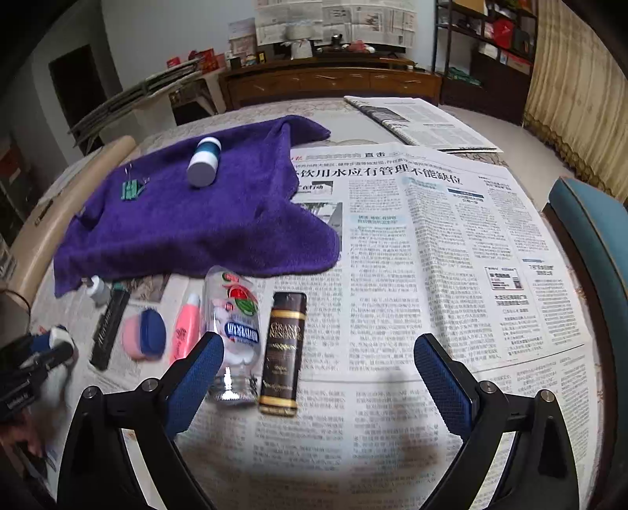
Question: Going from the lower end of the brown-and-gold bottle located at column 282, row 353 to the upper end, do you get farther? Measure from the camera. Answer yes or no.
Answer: yes

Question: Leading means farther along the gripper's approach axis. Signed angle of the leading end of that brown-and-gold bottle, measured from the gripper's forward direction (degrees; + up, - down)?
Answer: 41

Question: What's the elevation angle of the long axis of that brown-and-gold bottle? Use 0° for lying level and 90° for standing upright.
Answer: 0 degrees

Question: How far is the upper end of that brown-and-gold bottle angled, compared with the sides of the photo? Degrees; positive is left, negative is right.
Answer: -8

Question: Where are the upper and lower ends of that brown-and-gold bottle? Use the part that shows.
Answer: column 291, row 290 and column 274, row 415

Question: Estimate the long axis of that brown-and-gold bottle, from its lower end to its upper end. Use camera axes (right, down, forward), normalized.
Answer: (0.09, -0.80, 0.60)

